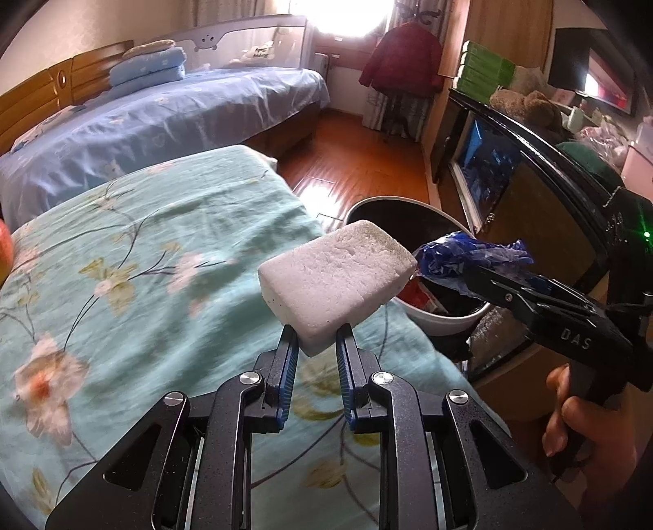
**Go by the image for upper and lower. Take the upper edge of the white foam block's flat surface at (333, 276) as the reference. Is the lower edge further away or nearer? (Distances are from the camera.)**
Nearer

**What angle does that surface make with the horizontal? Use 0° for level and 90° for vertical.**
3 degrees

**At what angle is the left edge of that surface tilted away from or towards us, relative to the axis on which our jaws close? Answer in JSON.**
{"direction": "towards", "degrees": 3}

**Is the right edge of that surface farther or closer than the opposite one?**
Farther

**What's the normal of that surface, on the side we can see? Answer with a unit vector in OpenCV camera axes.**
(0.10, -0.65, -0.75)

